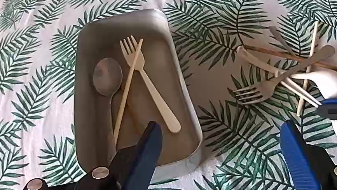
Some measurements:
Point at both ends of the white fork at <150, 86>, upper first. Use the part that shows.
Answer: <124, 39> and <178, 131>
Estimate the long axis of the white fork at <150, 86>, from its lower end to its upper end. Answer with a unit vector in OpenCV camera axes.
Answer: [-0.48, -0.74, 0.48]
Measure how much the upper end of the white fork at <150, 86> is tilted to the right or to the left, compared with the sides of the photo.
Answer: 30 degrees to the left
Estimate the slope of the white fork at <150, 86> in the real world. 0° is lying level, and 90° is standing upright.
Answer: 2 degrees
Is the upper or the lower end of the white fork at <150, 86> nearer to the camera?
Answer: the lower end
